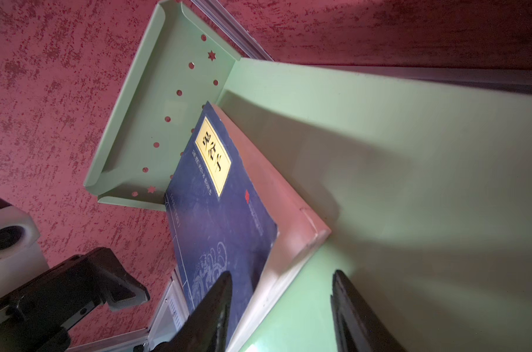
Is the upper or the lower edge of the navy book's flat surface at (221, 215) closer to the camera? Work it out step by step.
Normal (right, down, forward): [-0.75, -0.19, -0.63]
Result: The lower edge
